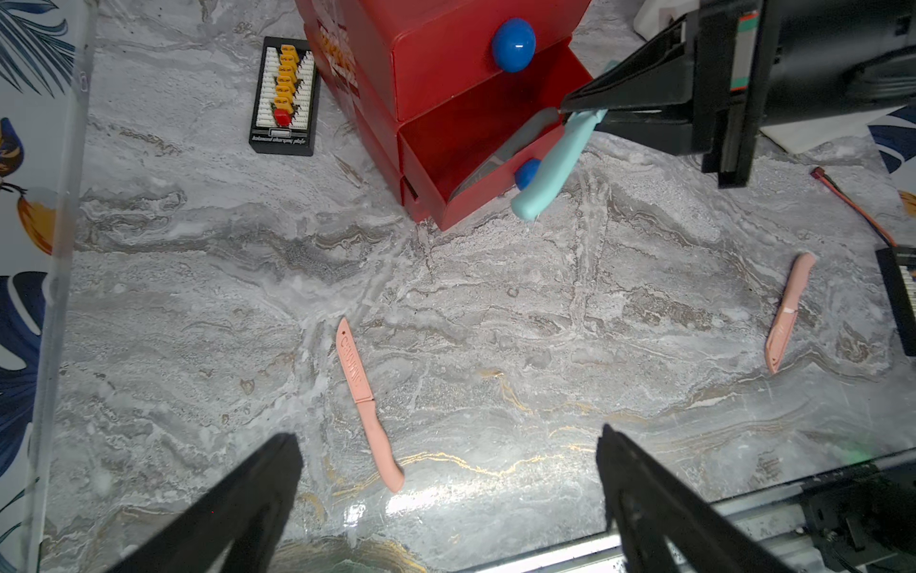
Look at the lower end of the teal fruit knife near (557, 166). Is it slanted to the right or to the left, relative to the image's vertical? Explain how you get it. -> Ends: lower (526, 222); upper (592, 101)
Result: To the left.
